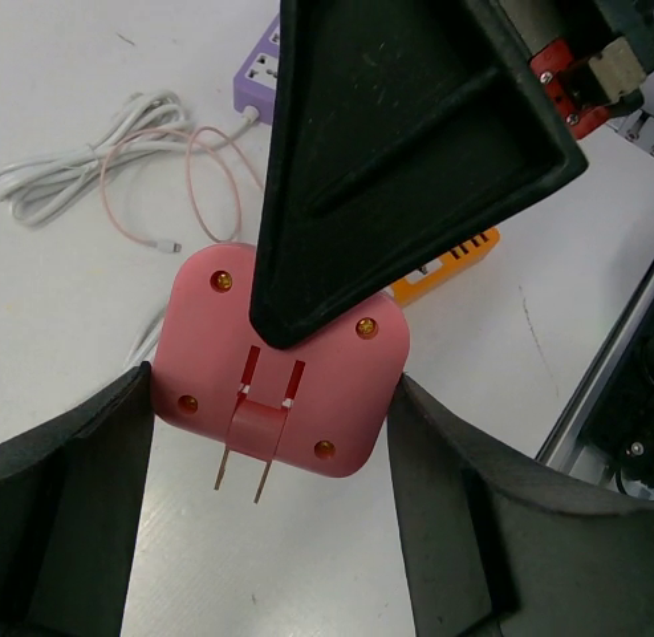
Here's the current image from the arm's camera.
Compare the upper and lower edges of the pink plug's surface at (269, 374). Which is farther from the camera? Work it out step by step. Normal (right, down, forward): x=-0.03, y=0.17, z=-0.99
Result: lower
